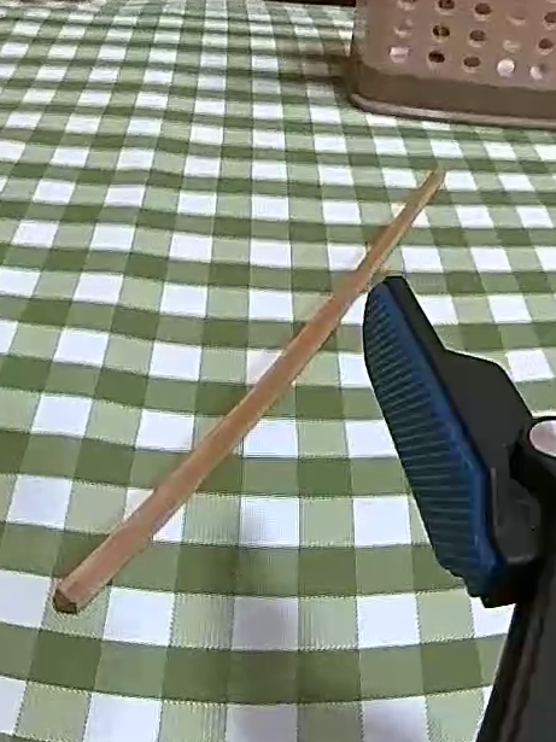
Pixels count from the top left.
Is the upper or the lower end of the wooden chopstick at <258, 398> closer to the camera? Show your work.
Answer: Ends: lower <57, 608>; upper <442, 168>
Axis, upper to lower (right, down, forward): [-0.49, 0.58, -0.64]
Result: the lower end
